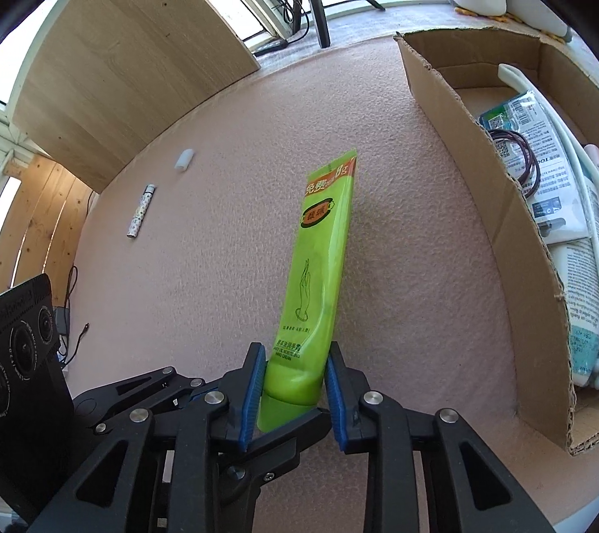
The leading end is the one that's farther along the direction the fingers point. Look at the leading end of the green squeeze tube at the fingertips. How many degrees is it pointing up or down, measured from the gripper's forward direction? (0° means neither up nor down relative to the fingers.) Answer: 62 degrees up.
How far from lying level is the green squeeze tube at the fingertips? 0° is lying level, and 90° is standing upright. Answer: 4 degrees.
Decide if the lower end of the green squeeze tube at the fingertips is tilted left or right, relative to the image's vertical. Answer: Left.
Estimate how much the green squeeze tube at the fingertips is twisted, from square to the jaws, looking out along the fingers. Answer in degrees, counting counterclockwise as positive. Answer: -13
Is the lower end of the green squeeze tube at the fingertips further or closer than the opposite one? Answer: Closer.
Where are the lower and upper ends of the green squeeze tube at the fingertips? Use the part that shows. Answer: [282, 435] and [336, 146]
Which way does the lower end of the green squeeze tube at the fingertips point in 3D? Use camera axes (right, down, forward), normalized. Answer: (-0.19, 0.93, -0.31)
